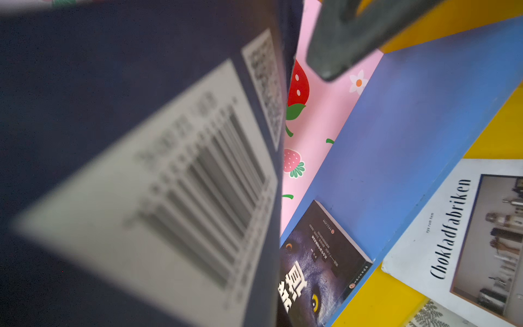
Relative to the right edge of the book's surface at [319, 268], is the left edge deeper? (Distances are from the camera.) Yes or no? yes
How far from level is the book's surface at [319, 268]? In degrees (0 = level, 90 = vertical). 2°
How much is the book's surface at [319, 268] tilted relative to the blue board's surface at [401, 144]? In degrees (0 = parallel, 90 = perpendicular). 1°
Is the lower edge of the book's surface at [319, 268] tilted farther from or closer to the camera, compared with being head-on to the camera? closer
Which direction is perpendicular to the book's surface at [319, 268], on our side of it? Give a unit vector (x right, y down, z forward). [-0.87, -0.37, -0.32]
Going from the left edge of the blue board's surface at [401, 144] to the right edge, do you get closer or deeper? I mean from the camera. closer
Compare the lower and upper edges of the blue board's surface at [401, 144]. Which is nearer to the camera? lower
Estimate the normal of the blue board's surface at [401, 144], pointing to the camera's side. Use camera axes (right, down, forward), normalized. [-0.87, -0.39, -0.31]
